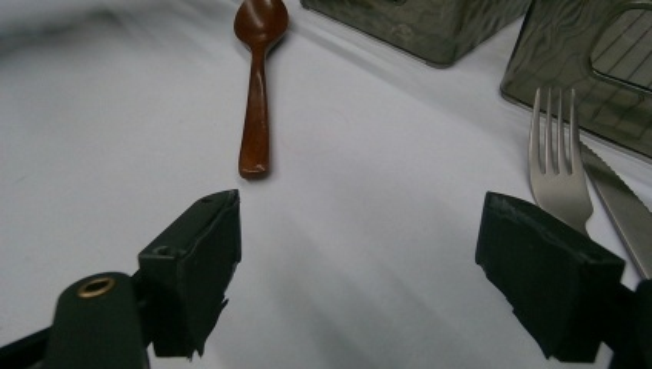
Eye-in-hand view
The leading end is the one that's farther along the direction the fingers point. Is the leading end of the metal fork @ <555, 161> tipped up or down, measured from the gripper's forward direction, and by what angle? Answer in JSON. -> {"direction": "up", "degrees": 38}
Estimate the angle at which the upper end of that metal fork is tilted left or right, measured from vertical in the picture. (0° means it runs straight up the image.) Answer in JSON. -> {"direction": "left", "degrees": 14}
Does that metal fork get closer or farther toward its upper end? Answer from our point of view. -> Farther.
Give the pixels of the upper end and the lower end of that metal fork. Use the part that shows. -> <537, 89> and <574, 236>
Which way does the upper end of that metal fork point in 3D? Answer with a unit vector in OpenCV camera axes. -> x=0.19, y=-0.81, z=0.55
